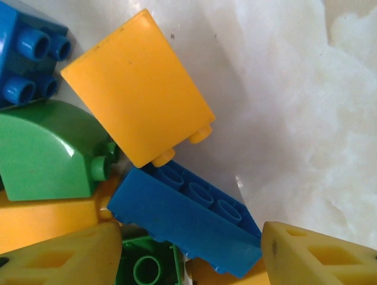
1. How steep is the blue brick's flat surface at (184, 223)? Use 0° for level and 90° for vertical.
7 degrees
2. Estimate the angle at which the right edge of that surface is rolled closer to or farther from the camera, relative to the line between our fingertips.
Farther from the camera by 6 degrees
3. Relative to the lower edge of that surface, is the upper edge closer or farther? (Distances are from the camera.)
Closer
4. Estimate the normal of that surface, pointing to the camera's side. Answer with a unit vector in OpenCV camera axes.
x=0.11, y=0.21, z=-0.97
